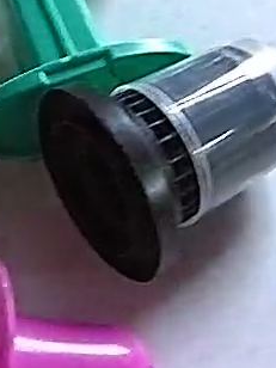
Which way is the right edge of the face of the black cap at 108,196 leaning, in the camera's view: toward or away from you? toward me
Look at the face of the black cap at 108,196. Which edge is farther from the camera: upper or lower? the lower edge
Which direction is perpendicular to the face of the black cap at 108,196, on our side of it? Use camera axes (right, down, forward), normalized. [-0.74, 0.43, -0.51]
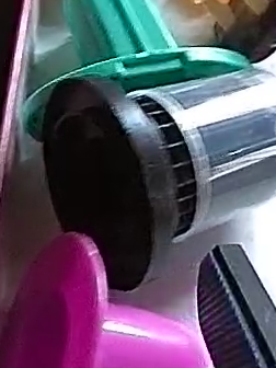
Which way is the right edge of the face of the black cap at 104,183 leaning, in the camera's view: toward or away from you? toward me
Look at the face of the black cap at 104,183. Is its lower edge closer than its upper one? no
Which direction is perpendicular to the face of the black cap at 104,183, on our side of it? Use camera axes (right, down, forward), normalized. [-0.81, 0.19, -0.56]
